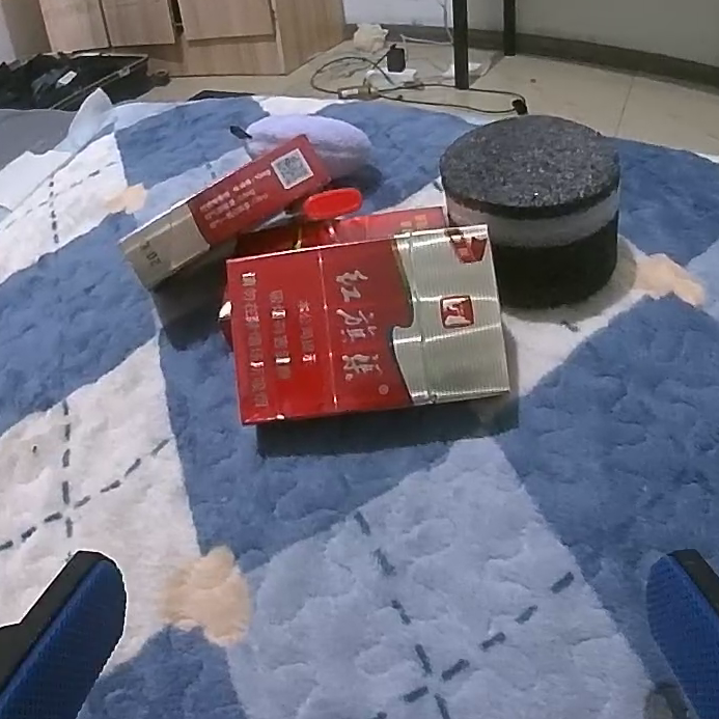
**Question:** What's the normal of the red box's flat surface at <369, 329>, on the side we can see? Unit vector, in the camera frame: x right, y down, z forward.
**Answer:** x=-0.13, y=-0.05, z=-0.99

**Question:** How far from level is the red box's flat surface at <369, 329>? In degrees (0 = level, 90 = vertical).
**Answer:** 41 degrees.

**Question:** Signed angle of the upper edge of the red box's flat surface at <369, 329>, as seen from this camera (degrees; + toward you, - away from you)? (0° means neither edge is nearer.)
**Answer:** -5

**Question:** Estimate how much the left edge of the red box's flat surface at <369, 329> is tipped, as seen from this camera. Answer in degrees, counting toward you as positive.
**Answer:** -7

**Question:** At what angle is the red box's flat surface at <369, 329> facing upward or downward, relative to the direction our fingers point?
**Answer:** 17 degrees upward.

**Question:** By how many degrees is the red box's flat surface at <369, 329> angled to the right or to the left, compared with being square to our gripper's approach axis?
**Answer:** 7 degrees to the left.

